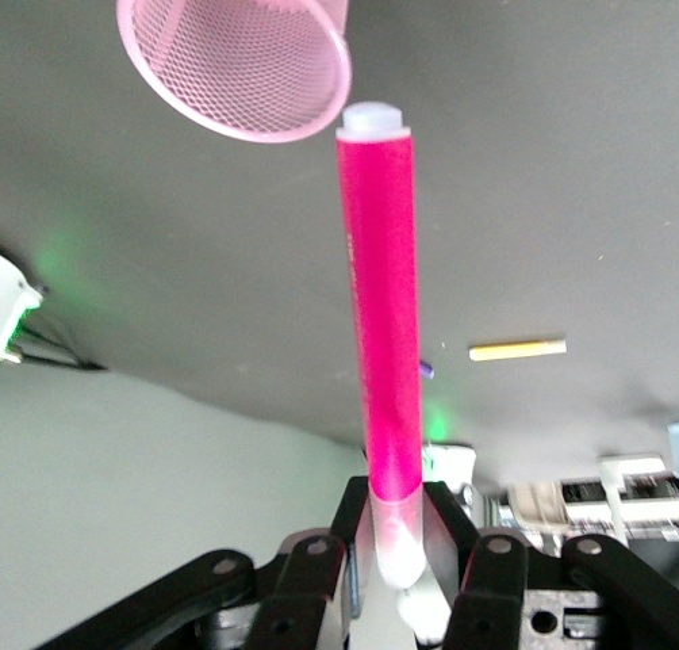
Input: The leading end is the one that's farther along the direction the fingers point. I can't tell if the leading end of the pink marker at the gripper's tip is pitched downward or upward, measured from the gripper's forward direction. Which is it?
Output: Downward.
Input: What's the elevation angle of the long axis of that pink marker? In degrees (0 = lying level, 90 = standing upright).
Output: 30 deg.
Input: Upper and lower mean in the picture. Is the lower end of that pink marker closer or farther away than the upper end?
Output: Farther away.
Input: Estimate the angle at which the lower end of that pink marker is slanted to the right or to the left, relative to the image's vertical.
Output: 4 deg to the right.
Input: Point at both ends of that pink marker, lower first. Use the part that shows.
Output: (x=401, y=588) and (x=371, y=103)
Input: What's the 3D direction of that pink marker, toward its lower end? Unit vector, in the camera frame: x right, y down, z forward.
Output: (0.10, 0.83, 0.55)
